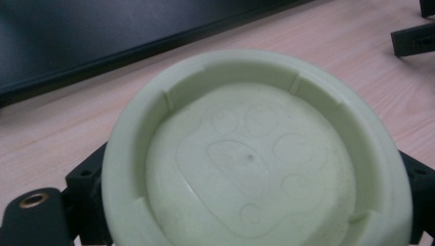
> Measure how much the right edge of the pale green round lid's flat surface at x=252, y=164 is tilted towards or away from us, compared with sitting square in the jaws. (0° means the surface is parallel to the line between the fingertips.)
1 degree away.
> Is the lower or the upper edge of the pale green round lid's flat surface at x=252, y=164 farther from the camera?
Upper.
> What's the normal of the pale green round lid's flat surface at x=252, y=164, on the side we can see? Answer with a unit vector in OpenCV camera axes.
[0.03, -0.51, -0.86]
